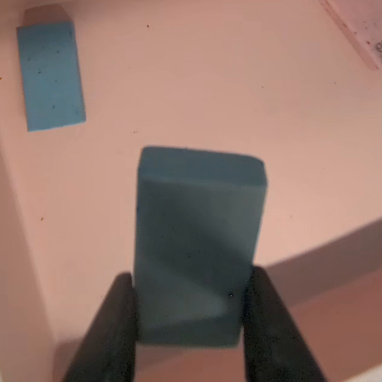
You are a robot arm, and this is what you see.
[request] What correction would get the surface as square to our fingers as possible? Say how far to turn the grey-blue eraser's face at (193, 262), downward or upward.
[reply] Turn it 12 degrees downward
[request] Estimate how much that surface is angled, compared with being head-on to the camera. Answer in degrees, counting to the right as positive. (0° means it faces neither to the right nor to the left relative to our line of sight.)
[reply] 2
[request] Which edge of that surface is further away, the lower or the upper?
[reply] The lower edge
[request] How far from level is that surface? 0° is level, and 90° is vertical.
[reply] 20 degrees
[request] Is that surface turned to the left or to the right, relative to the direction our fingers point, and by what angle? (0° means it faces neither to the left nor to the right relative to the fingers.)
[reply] 1 degree to the right
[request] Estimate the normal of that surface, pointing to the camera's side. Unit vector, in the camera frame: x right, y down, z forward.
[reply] [0.02, 0.55, -0.84]
